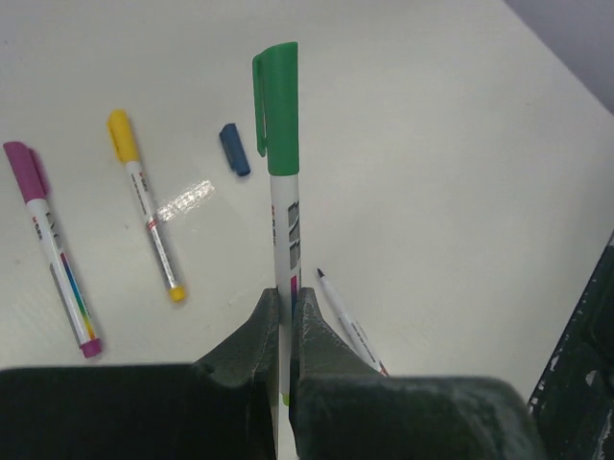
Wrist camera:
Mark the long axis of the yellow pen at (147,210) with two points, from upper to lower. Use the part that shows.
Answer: (114,110) and (178,301)
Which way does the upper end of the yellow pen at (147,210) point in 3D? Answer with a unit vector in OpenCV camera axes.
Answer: (-0.39, -0.89, 0.23)
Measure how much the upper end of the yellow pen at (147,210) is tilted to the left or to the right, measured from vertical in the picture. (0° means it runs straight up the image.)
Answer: Left by 18 deg.
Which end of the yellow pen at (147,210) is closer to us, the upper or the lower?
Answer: Lower.
